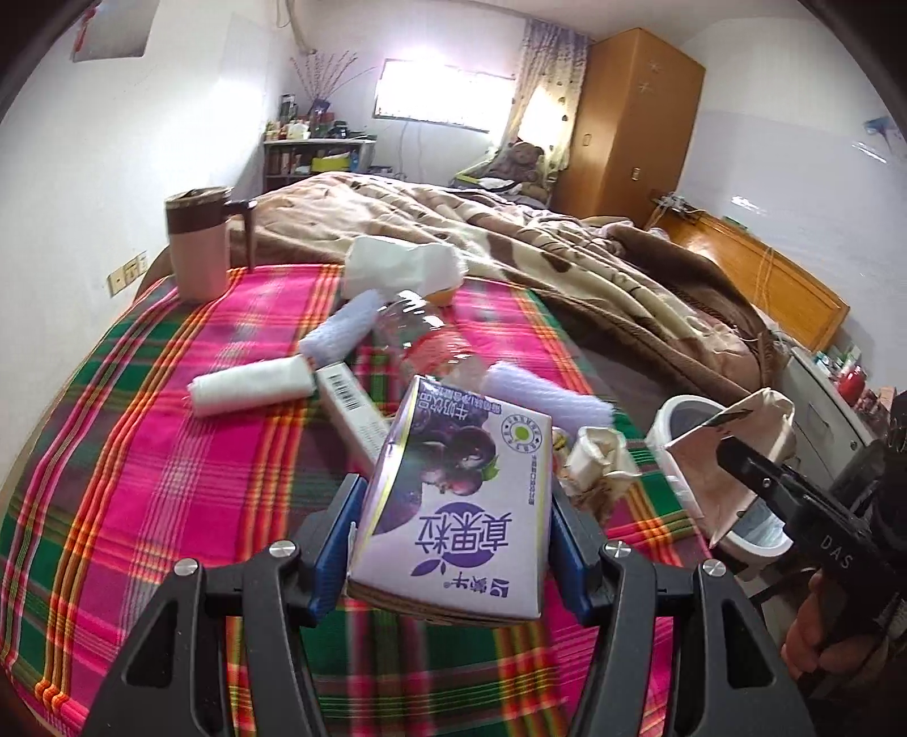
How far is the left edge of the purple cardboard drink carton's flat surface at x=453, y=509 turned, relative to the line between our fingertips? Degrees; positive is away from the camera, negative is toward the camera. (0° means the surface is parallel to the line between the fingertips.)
-10

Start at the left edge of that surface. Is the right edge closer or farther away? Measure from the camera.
farther away

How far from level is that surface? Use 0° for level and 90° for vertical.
10 degrees

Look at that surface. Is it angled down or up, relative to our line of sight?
up

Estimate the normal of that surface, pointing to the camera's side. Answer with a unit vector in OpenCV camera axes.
[0.19, -0.67, -0.71]

